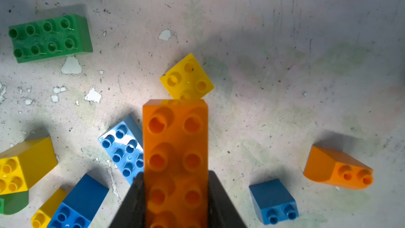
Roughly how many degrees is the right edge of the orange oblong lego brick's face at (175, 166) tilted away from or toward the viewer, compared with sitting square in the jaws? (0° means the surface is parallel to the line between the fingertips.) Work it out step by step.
Normal (right, down, forward): x=0.16, y=0.19, z=-0.97
Line between the fingertips: x=0.99, y=-0.01, z=0.17
Result: toward by 1°
